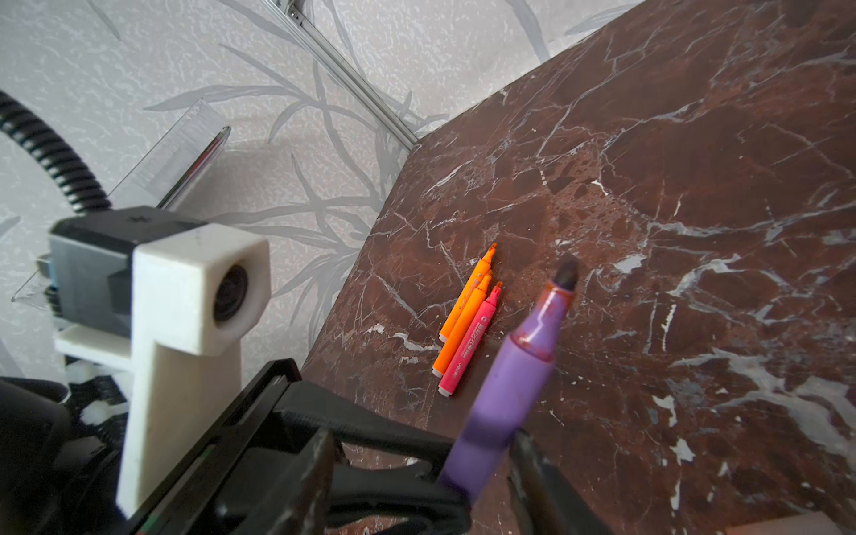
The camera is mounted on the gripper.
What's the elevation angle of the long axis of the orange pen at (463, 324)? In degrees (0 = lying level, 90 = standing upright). 1 degree.
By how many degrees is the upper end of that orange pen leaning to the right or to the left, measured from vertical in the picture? 28 degrees right.
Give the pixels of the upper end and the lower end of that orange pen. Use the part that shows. (489, 274) and (435, 375)
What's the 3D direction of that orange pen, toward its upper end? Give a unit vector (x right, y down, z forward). [0.51, -0.84, 0.18]
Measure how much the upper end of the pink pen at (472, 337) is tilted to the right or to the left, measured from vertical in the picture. 27 degrees right.
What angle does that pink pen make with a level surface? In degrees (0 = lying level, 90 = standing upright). 1 degree.
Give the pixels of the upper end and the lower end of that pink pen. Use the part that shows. (501, 282) and (442, 395)
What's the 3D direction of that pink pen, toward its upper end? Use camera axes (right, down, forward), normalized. [0.51, -0.84, 0.17]
